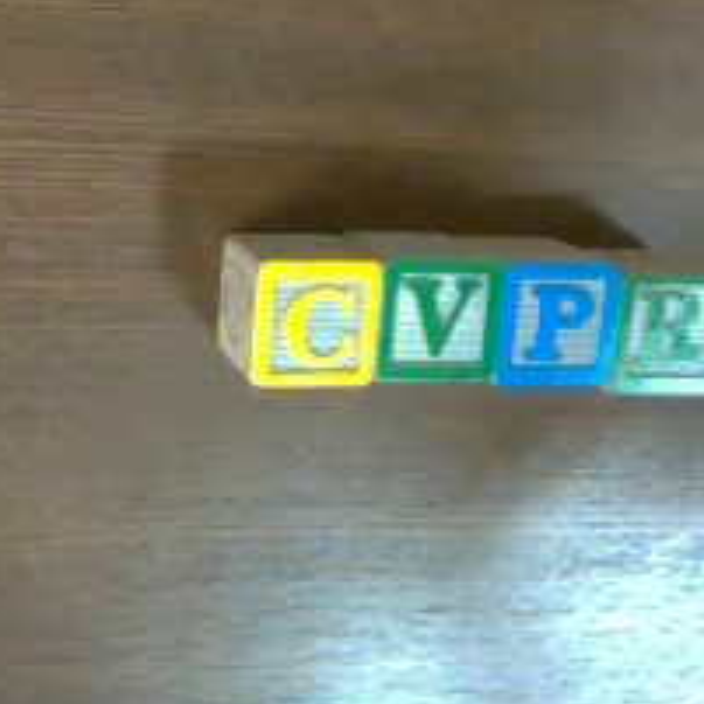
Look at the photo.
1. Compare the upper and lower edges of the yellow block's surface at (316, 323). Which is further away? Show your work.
Normal (right, down, forward): x=0.34, y=0.32, z=-0.88
Result: Lower
